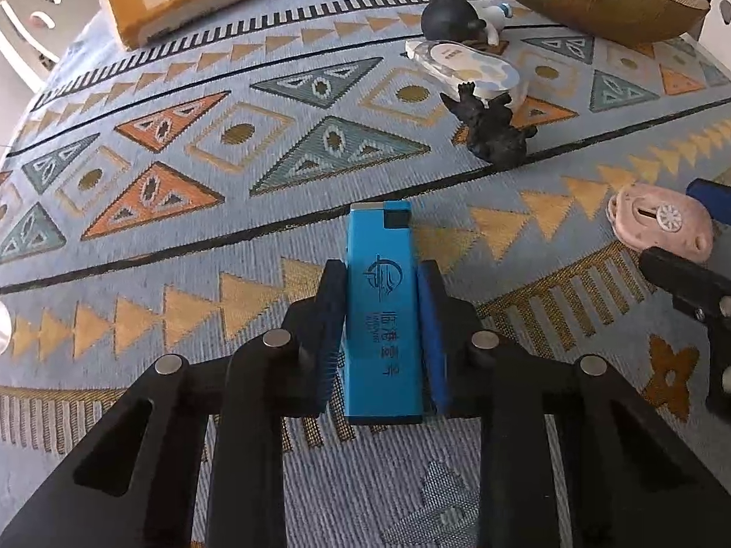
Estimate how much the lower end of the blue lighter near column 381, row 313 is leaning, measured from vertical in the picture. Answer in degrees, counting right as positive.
2
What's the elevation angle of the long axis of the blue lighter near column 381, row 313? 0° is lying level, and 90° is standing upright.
4°
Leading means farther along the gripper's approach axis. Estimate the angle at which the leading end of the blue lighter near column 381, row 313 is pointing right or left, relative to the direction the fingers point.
1° left
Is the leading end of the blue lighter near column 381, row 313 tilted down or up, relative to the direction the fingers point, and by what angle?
31° up
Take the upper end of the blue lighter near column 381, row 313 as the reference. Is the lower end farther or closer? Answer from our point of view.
closer
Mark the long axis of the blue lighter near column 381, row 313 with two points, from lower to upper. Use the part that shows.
column 385, row 424 and column 378, row 201
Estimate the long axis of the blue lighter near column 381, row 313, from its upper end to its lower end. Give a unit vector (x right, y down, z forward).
x=0.00, y=0.88, z=-0.48
